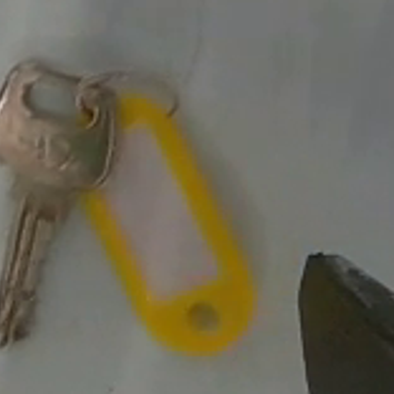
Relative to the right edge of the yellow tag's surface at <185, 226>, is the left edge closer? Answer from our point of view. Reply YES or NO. NO
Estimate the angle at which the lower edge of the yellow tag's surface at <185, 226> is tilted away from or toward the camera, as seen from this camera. 7° away
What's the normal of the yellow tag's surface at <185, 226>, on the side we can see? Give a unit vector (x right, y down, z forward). x=-0.16, y=0.09, z=-0.98
